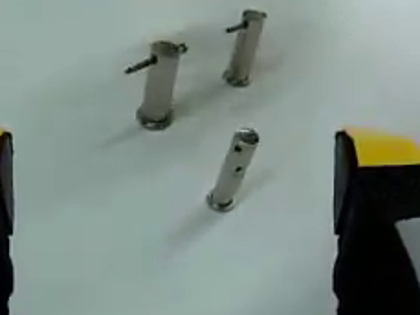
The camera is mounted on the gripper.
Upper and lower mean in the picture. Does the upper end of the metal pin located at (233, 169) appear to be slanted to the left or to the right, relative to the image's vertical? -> to the right
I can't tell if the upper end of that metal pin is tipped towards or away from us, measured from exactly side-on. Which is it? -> towards us
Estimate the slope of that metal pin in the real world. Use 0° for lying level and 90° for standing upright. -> 89 degrees
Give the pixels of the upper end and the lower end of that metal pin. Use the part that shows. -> (249, 128) and (215, 210)
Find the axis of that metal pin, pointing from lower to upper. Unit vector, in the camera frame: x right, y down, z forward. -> (0.20, -0.64, -0.74)
